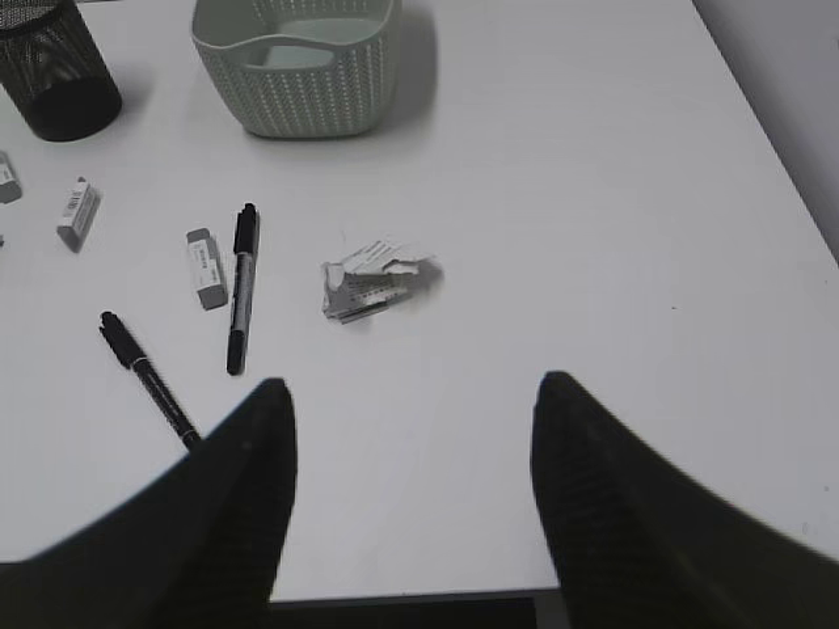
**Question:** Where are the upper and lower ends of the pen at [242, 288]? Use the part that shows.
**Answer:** [249, 203] and [235, 374]

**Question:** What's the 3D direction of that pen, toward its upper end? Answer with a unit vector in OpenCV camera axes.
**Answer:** (-0.10, -0.82, 0.57)

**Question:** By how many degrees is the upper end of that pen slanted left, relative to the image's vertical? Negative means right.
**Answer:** -5

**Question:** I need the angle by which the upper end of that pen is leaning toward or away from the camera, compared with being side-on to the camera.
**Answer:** Away by 38°

